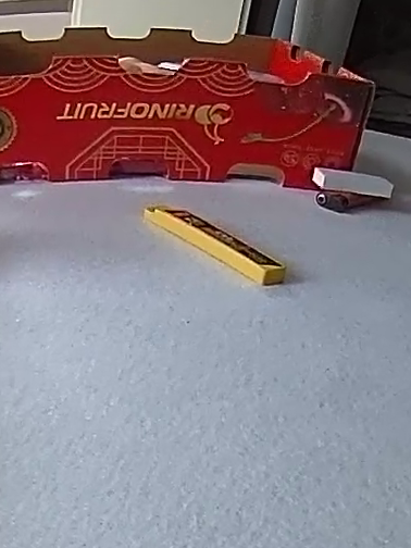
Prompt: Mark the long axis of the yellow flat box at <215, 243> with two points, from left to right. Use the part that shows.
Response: <146, 206> and <283, 282>

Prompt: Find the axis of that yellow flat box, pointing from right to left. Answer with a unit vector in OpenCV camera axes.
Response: (-0.62, -0.40, 0.68)

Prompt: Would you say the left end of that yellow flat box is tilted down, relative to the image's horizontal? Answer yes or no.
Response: No.

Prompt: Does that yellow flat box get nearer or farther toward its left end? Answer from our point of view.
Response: Farther.

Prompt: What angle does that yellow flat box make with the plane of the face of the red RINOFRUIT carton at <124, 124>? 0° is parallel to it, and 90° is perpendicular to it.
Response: 61°.

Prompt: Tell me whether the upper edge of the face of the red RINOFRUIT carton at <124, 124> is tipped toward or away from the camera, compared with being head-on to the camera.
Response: Toward the camera.

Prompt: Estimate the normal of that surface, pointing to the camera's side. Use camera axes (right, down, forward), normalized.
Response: (0.16, 0.46, -0.87)

